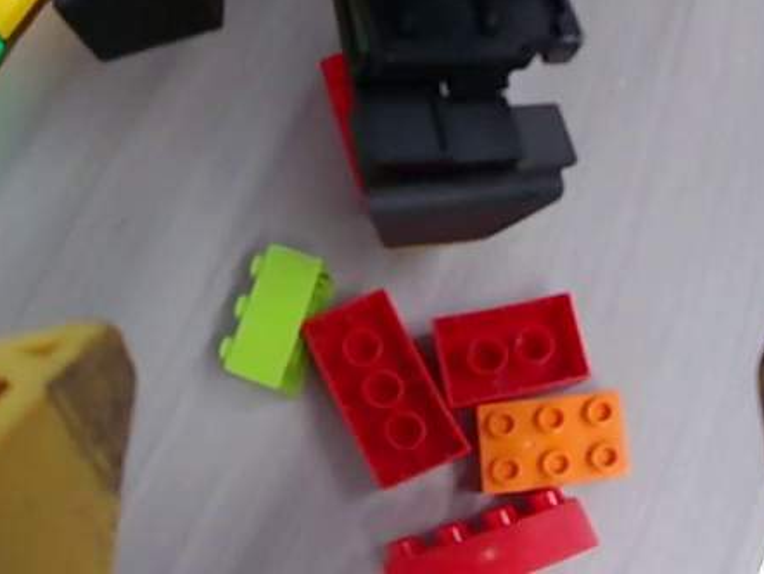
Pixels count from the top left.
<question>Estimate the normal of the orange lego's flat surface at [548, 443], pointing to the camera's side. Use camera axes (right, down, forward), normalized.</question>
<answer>(-0.09, -0.23, -0.97)</answer>
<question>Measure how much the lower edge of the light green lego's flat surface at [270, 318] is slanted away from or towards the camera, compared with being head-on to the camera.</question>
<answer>Towards the camera by 13 degrees.</answer>
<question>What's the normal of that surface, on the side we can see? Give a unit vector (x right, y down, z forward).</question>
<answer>(-0.06, -0.26, -0.97)</answer>
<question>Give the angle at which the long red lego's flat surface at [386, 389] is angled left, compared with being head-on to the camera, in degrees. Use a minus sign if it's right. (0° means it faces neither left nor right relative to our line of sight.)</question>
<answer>7</answer>
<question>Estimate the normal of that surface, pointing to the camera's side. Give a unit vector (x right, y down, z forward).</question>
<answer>(-0.12, -0.25, -0.96)</answer>
